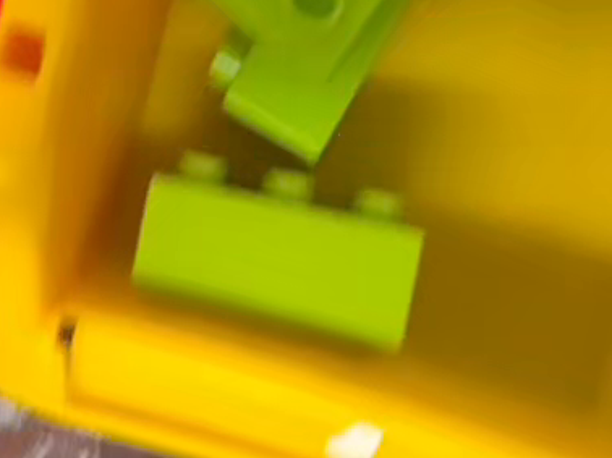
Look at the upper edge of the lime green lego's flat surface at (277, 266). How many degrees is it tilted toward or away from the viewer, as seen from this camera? toward the viewer by 4 degrees
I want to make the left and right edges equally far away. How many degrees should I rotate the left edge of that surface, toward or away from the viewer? turn it away from the viewer by 1 degree
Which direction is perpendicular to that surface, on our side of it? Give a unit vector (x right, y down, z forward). (0.04, 0.04, -1.00)
